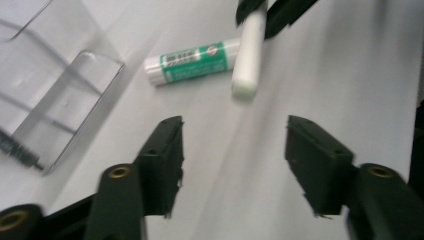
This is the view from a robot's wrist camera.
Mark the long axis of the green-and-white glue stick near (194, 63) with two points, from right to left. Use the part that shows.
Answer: (242, 51) and (146, 74)
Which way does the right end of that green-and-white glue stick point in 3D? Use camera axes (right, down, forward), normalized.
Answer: [0.97, -0.23, -0.01]
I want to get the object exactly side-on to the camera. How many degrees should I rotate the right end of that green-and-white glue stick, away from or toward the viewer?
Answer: Turn it 1 degree away from the viewer.
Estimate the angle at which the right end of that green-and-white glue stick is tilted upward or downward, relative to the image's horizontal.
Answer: 14 degrees upward.
